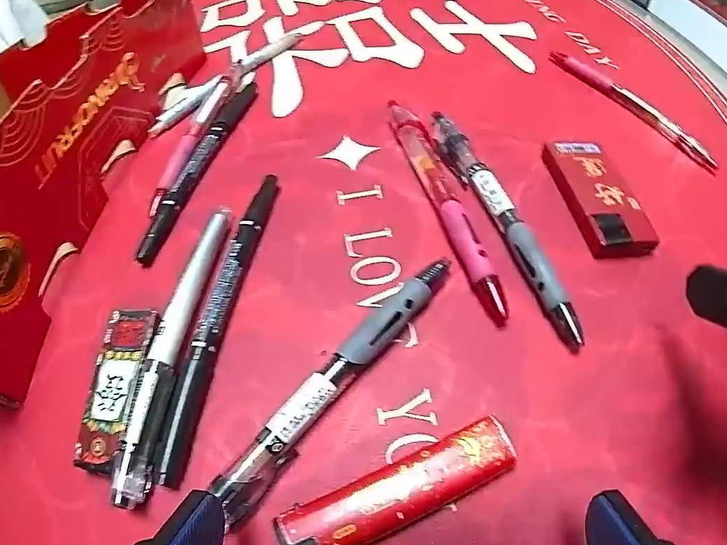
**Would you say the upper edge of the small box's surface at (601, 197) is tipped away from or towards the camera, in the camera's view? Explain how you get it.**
Normal (right, down, forward): (-0.12, -0.56, -0.82)
Result: Away from the camera.

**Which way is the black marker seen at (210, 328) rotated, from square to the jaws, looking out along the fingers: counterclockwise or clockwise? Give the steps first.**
Ends: upper (274, 176); lower (165, 486)
Axis, lower to upper (right, down, forward): (0.20, -0.82, 0.55)
Fingers: (0.08, -0.04, 1.00)
Result: Clockwise.

